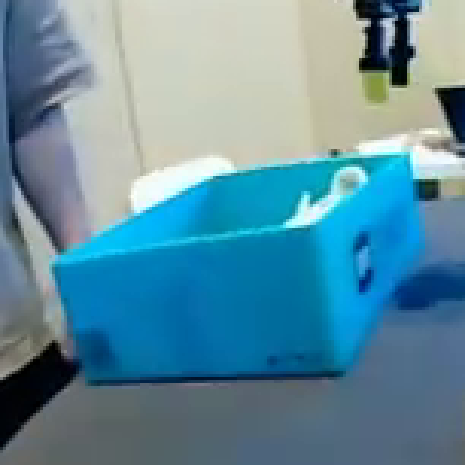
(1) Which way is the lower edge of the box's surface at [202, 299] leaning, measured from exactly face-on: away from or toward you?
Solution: away
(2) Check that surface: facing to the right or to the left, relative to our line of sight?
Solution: left
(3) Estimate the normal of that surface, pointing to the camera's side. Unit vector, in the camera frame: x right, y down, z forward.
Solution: (-0.42, 0.32, -0.85)
